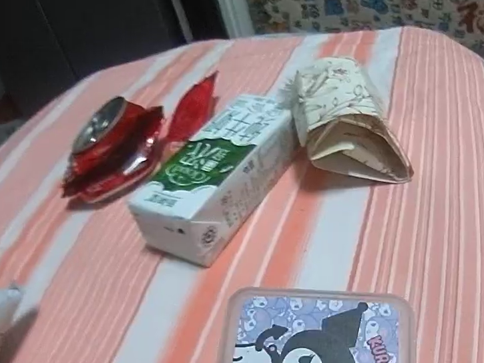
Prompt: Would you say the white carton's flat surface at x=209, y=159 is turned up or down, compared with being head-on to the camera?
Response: Up

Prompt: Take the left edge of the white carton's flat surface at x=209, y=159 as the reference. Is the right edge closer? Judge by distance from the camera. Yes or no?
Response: Yes

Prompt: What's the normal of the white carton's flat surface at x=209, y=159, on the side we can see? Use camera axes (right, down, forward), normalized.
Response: [-0.17, -0.75, -0.64]

